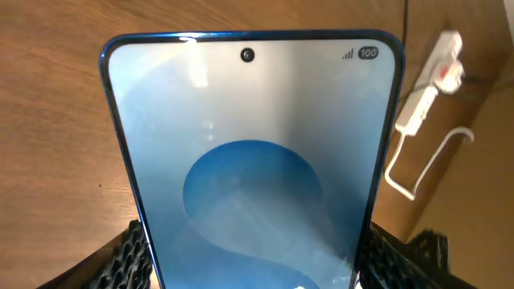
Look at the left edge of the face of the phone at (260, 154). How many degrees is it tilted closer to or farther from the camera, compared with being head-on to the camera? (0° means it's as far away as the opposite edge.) 0 degrees
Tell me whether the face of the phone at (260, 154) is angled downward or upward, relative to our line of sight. down
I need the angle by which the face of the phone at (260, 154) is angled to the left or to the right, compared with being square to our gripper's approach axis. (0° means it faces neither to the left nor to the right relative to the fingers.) left by 1 degree
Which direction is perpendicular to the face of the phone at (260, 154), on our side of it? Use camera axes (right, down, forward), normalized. [-0.02, 0.38, -0.92]
